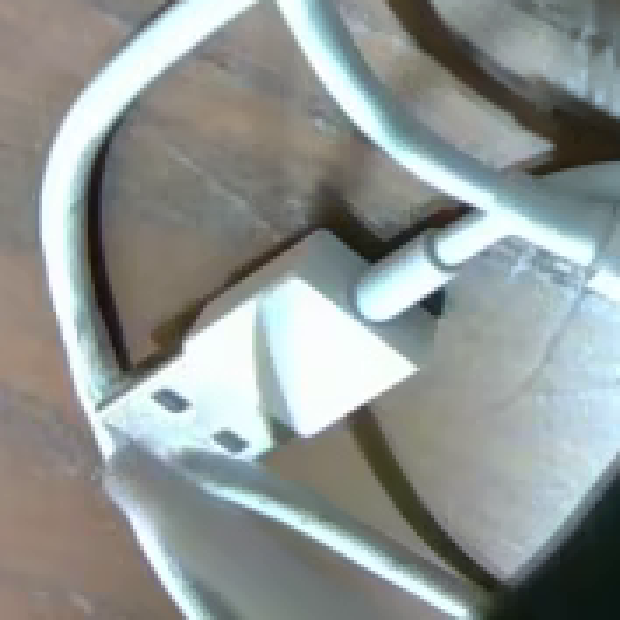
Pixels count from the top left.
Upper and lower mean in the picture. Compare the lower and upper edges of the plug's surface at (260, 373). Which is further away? lower
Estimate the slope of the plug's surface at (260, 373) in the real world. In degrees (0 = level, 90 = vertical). 1 degree
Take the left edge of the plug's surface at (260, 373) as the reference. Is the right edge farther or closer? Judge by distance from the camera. closer
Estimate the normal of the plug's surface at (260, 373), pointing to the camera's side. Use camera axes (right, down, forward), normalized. x=-0.39, y=0.71, z=-0.59
